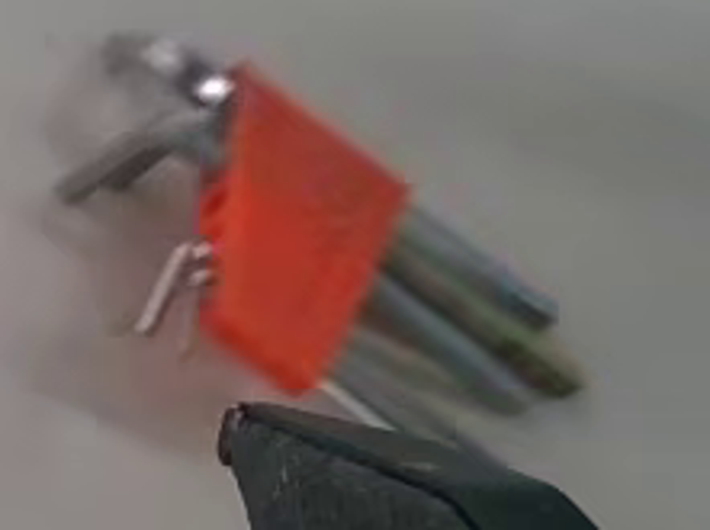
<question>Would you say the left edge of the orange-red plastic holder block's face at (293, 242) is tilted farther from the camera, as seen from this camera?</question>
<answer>no</answer>
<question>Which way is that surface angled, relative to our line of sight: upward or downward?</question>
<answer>upward</answer>
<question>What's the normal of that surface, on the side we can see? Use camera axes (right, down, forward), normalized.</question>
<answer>[0.57, -0.60, -0.55]</answer>
